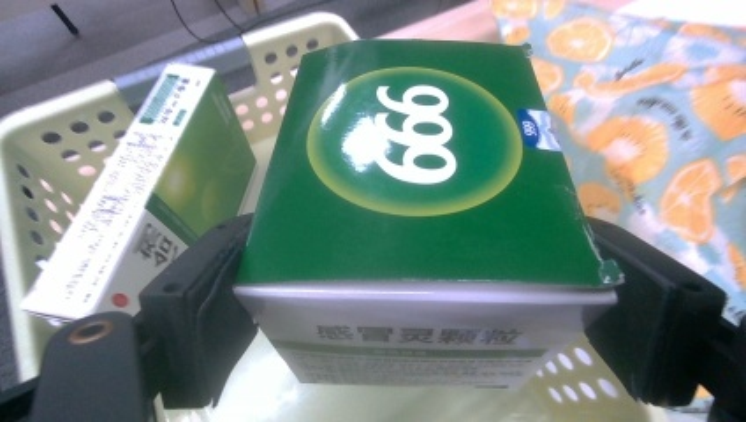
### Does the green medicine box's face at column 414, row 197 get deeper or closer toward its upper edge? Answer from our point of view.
Deeper

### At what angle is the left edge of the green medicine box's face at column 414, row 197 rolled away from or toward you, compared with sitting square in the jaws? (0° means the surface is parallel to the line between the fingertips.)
2 degrees away

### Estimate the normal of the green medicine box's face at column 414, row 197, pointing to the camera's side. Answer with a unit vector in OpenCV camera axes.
(-0.04, -0.57, -0.82)

